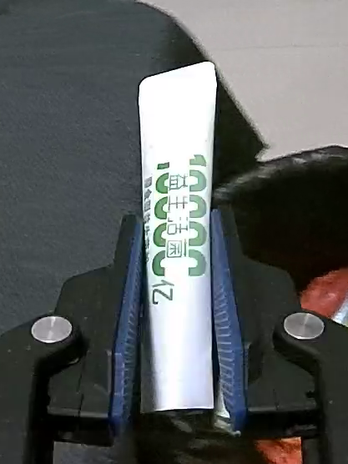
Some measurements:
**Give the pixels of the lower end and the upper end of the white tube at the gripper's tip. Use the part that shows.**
[177, 412] and [175, 62]

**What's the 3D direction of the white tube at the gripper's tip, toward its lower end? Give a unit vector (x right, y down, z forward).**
[0.00, 0.92, -0.39]

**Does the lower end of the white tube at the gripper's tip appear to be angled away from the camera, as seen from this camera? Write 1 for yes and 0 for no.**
0

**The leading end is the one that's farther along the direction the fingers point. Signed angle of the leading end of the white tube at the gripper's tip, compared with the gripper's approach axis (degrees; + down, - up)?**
-38

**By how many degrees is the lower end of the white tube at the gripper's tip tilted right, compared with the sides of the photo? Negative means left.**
0

